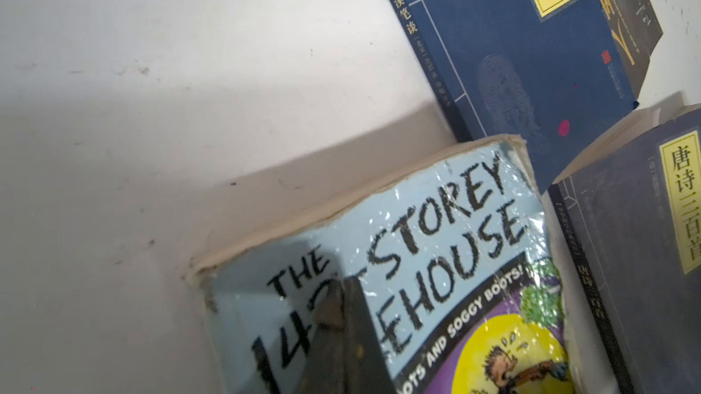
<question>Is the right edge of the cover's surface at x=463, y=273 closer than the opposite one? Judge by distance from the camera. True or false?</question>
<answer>False</answer>
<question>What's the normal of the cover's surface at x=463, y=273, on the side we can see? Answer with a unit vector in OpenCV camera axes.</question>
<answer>(0.41, 0.05, -0.91)</answer>
